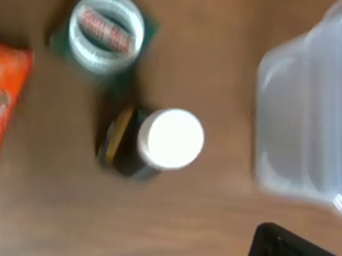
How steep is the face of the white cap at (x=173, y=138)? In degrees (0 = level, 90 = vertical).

4°.

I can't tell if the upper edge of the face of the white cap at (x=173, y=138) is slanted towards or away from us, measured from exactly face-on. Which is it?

Away from us.

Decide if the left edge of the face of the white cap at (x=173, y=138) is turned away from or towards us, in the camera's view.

Towards us.

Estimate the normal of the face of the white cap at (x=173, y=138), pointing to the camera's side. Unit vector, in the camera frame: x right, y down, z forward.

(0.37, -0.16, -0.92)

